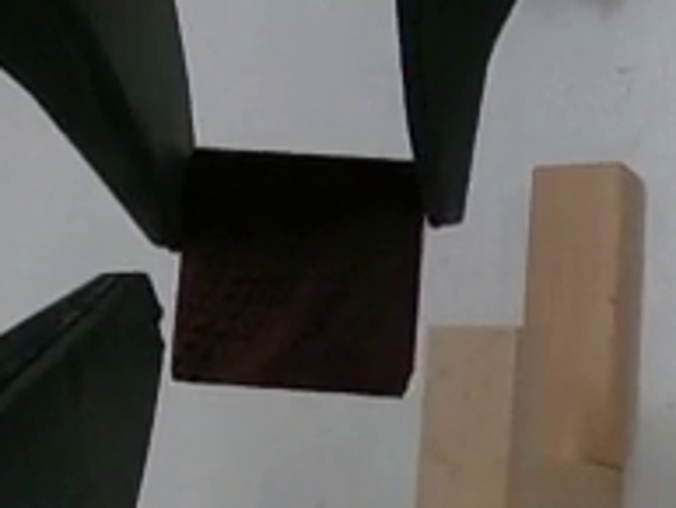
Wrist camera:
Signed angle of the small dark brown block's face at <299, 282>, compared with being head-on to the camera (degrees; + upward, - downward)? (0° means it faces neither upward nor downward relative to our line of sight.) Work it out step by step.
Normal (right, down, forward): (-0.11, -0.12, -0.99)
Result: 6

